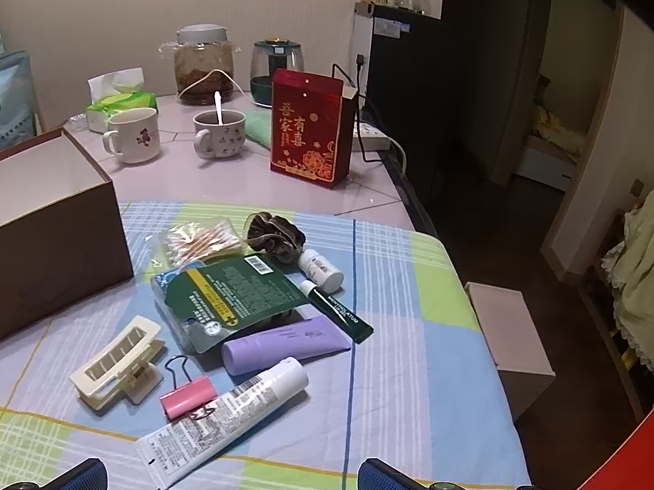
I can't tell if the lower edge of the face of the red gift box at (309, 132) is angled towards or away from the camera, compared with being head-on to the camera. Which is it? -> Away from the camera.
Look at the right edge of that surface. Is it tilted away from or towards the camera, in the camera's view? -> Towards the camera.
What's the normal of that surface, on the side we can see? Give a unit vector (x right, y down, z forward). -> (-0.43, 0.47, -0.77)
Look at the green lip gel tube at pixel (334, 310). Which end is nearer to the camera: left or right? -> The right end.
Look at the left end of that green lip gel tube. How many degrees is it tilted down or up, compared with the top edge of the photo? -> Up by 40 degrees.
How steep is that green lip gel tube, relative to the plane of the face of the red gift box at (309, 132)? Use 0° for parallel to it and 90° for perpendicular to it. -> 13 degrees.
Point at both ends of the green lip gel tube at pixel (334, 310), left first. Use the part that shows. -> (300, 283) and (367, 338)
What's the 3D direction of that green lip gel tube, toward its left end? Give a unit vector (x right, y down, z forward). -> (-0.75, -0.54, 0.38)
